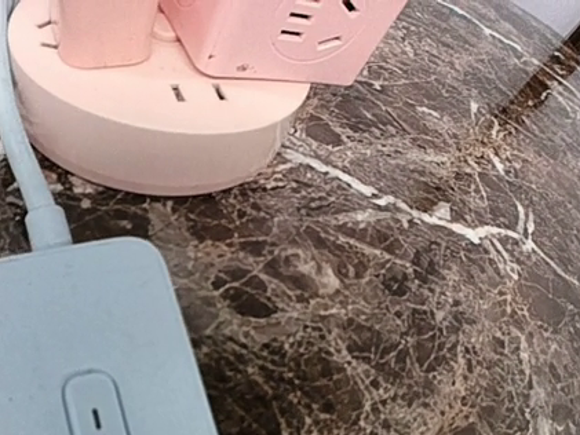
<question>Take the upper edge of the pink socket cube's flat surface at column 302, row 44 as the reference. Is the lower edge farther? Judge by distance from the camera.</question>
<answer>yes</answer>
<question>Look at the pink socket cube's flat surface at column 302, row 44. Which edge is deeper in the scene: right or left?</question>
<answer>right</answer>
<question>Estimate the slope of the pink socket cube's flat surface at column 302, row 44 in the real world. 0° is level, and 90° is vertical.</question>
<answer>87 degrees</answer>
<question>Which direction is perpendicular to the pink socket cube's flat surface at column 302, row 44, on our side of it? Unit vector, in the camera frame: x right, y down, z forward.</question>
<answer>x=0.40, y=0.79, z=-0.46</answer>
